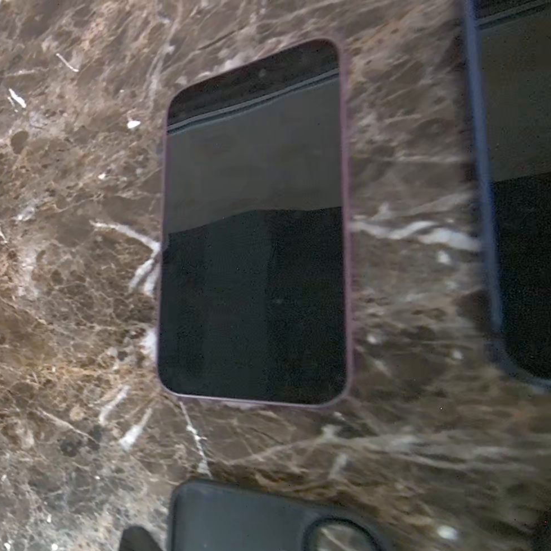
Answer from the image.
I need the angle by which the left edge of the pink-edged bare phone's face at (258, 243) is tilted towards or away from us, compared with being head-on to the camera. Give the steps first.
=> Normal (right, down, forward): [-0.07, -0.27, -0.96]
Result: Away from us by 7 deg
